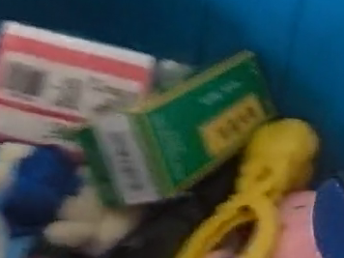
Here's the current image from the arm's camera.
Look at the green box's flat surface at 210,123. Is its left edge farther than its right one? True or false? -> False
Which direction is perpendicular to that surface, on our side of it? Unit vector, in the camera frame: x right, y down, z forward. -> [0.67, -0.22, -0.71]
